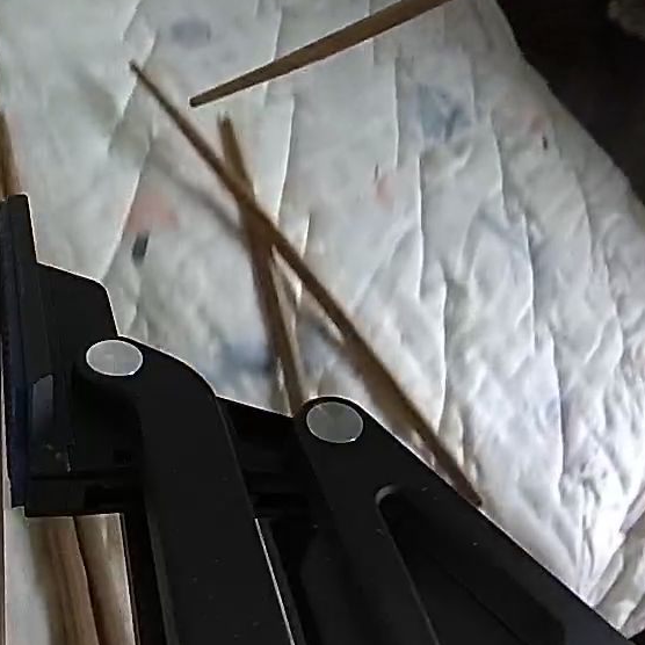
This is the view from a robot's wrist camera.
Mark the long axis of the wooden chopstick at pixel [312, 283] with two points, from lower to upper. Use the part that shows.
[477, 504] and [131, 63]
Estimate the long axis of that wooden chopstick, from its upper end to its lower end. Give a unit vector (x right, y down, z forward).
[0.62, 0.78, -0.06]
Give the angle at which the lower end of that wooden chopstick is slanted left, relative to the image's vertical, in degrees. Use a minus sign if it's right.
-38
